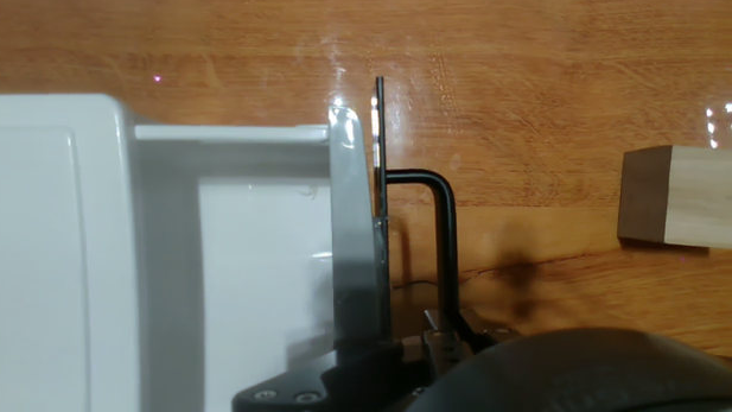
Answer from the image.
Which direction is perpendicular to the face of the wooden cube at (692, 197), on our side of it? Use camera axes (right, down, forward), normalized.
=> [0.02, 0.02, -1.00]
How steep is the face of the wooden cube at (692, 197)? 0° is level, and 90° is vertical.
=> 0 deg
